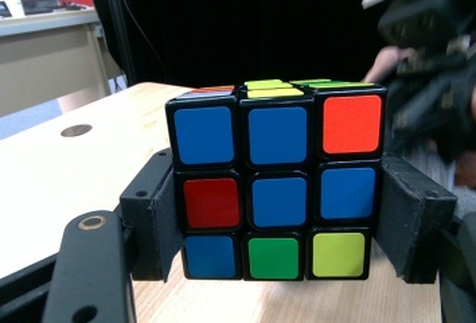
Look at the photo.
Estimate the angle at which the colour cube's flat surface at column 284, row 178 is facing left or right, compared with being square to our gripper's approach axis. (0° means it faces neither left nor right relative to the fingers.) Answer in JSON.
{"direction": "left", "degrees": 4}
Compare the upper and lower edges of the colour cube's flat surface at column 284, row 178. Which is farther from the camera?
lower
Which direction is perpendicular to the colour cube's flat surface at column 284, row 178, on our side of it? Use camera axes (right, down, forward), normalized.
x=-0.09, y=0.30, z=-0.95
